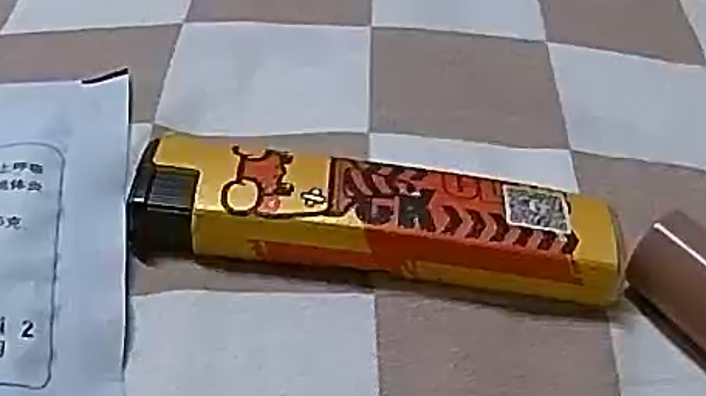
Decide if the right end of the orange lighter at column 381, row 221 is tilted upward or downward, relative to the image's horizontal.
downward
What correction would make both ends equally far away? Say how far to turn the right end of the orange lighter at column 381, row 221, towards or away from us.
turn it towards us by 3°
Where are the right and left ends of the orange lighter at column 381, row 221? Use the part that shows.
column 628, row 266 and column 132, row 188
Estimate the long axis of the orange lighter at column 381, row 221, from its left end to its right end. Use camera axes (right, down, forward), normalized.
(0.99, 0.14, 0.01)
